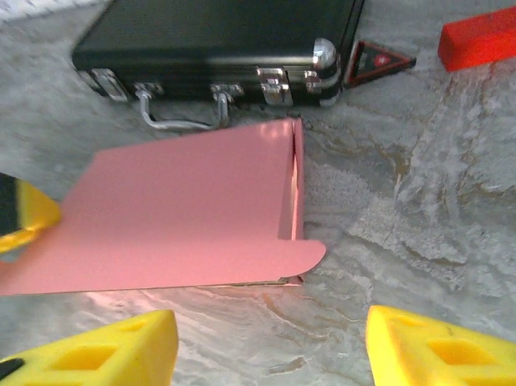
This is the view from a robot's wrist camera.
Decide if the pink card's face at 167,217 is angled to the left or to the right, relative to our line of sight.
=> To the left.
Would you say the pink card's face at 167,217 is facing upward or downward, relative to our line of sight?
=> Upward.
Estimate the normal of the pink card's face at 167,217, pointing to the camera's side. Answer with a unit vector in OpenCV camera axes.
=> (-0.26, -0.71, -0.65)
